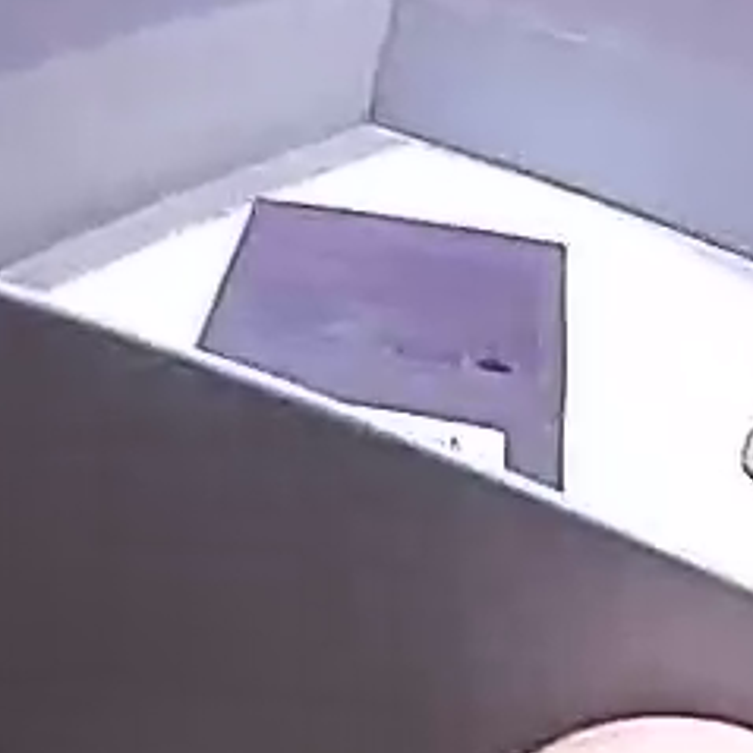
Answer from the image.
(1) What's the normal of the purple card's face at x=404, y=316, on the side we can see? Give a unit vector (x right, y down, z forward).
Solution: [0.17, -0.88, -0.44]
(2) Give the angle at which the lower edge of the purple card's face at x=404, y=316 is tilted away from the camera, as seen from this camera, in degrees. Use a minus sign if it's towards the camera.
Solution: -66
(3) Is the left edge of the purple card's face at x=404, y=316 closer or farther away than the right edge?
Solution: Closer
